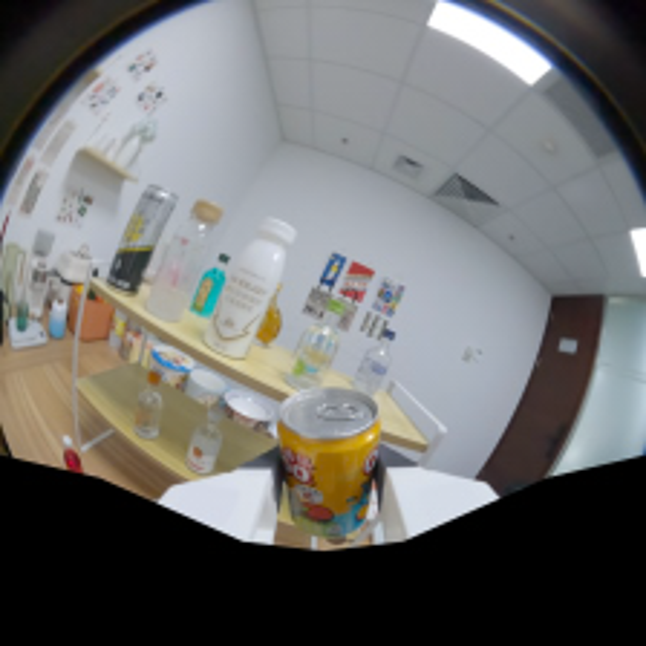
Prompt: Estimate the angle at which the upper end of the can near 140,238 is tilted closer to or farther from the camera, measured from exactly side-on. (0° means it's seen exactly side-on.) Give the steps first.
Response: Ends: upper 164,189; lower 121,289
Axis, lower to upper (right, down, forward): (0.41, -0.91, -0.04)
Result: closer by 1 degree

